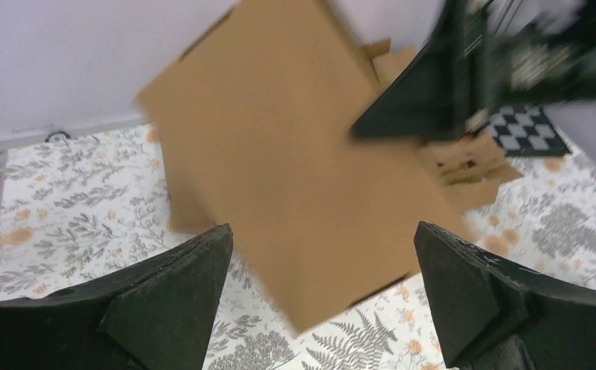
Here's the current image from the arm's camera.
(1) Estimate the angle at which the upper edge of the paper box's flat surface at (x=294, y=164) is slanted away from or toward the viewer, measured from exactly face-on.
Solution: 6 degrees toward the viewer
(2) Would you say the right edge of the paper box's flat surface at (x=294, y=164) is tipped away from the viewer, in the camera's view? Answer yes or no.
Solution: no
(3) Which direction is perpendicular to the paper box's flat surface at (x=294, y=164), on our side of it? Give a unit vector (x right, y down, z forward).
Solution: x=-0.30, y=0.16, z=-0.94
